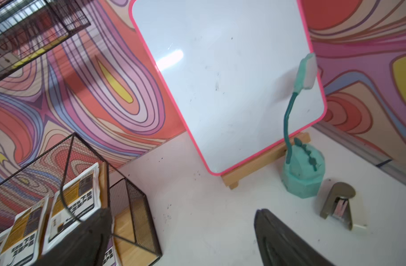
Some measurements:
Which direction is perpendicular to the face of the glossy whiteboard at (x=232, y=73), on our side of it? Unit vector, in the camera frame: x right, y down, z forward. x=0.19, y=0.21, z=-0.96
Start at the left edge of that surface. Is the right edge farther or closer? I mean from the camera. Farther.
